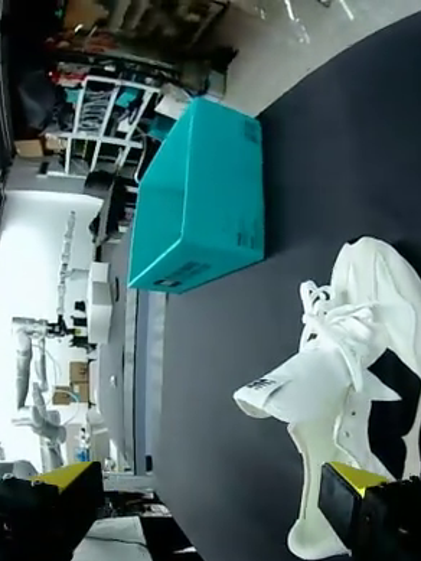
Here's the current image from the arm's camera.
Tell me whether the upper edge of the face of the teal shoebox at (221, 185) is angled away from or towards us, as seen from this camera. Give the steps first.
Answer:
Normal (right, down, forward): x=0.47, y=-0.18, z=-0.86
Result: Away from us.
